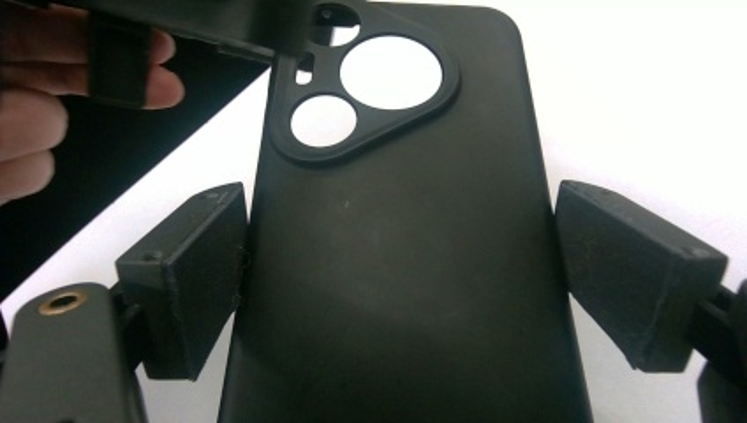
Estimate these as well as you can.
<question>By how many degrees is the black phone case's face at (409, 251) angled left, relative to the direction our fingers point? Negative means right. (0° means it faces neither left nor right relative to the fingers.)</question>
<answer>0</answer>
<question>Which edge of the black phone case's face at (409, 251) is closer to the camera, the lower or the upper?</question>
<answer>The lower edge</answer>
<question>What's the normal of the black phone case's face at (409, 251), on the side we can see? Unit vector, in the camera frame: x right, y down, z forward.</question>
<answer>(0.01, -0.35, -0.94)</answer>
